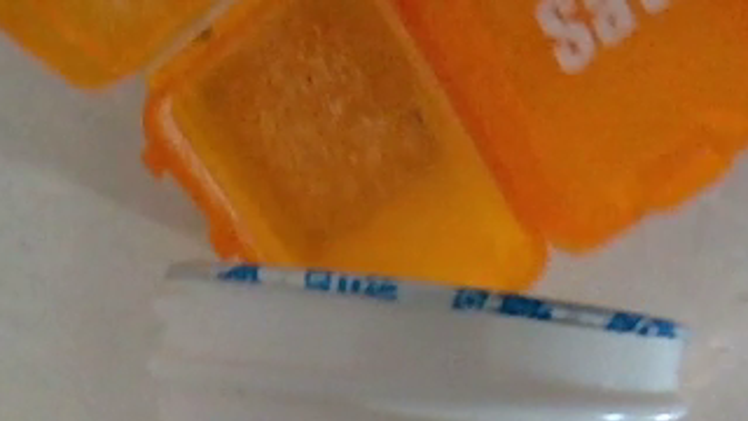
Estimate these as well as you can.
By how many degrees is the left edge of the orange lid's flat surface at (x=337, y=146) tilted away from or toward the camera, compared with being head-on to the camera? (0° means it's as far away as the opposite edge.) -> toward the camera by 2 degrees
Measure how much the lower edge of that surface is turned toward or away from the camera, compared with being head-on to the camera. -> away from the camera by 7 degrees
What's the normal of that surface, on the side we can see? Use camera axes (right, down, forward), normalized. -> (0.07, 0.18, -0.98)
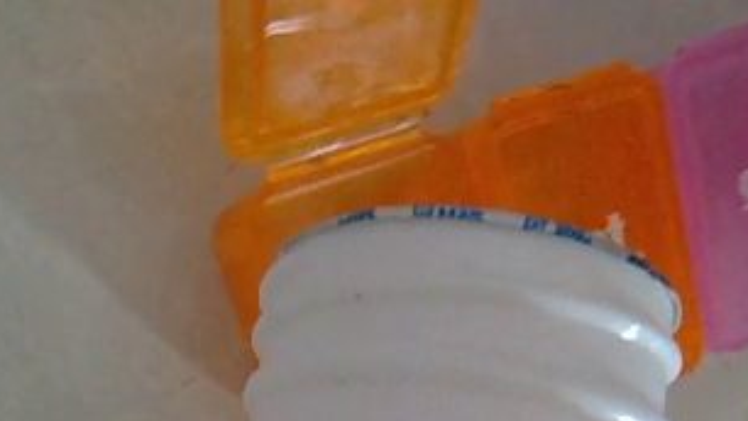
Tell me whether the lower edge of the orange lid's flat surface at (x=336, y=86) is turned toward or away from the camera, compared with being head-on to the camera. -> away from the camera
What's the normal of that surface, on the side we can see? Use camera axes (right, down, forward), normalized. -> (0.49, 0.67, -0.56)
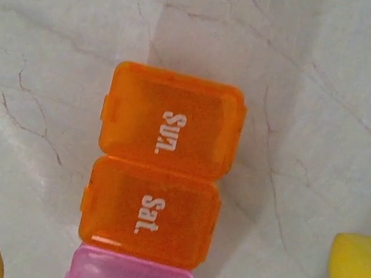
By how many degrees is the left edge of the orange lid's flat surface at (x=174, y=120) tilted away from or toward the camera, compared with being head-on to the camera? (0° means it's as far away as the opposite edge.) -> 0 degrees
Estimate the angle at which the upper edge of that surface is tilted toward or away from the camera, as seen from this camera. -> toward the camera by 6 degrees
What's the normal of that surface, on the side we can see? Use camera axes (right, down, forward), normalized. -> (0.03, 0.15, -0.99)
